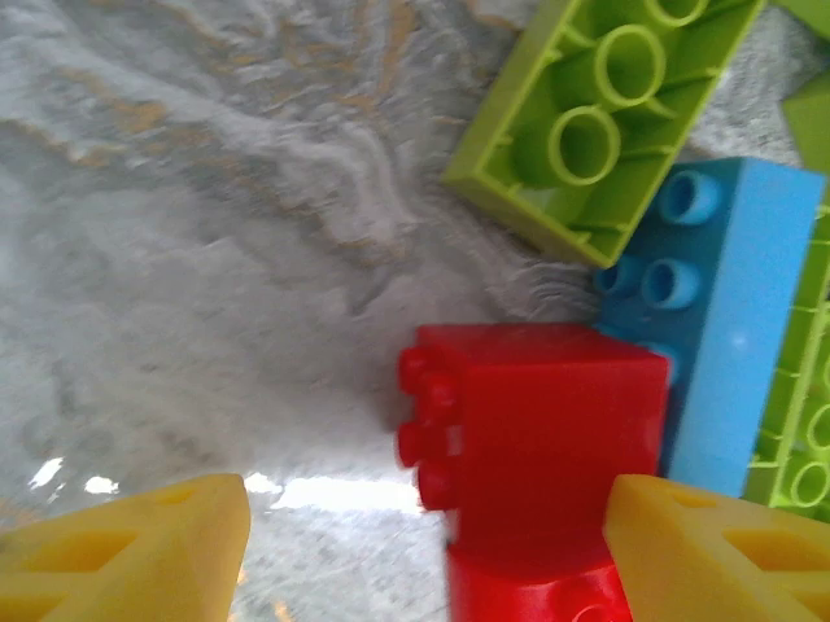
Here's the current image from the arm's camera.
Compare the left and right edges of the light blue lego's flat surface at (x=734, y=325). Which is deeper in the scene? Right
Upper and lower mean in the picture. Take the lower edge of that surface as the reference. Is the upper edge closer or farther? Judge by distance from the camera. Closer
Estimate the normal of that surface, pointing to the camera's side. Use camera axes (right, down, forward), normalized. x=0.23, y=0.17, z=-0.96
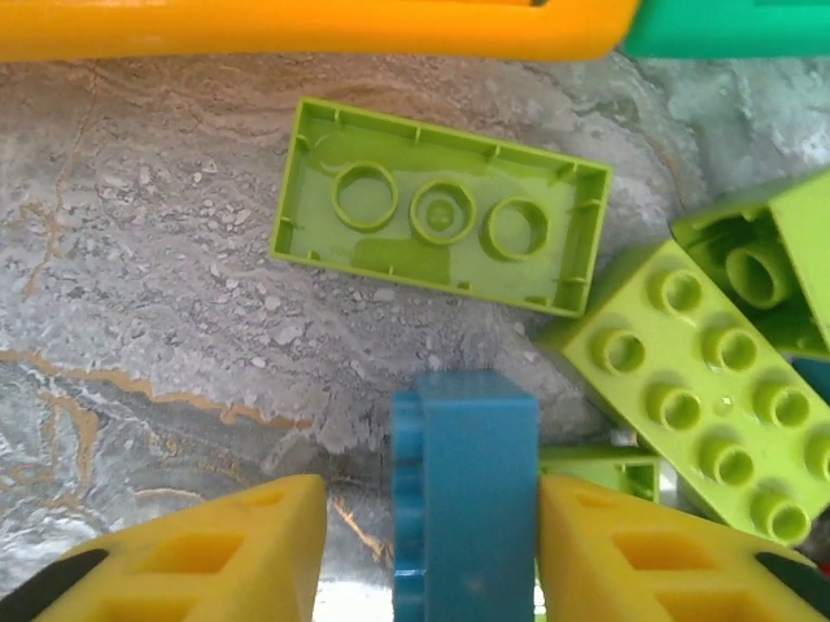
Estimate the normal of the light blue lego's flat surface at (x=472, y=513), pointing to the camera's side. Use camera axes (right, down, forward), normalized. x=0.02, y=0.02, z=-1.00
